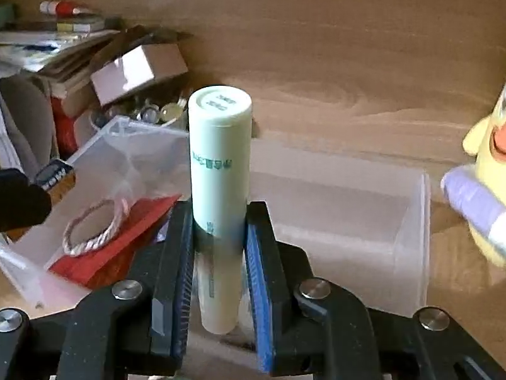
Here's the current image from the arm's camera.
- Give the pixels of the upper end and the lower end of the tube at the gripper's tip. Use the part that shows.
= (221, 86) and (218, 334)
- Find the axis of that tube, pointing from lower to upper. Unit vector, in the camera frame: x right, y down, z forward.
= x=0.05, y=-0.81, z=-0.59
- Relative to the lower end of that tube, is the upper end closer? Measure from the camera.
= yes
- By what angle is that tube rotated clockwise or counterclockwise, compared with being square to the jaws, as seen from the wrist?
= 0°
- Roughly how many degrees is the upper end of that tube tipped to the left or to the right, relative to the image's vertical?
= right by 1°
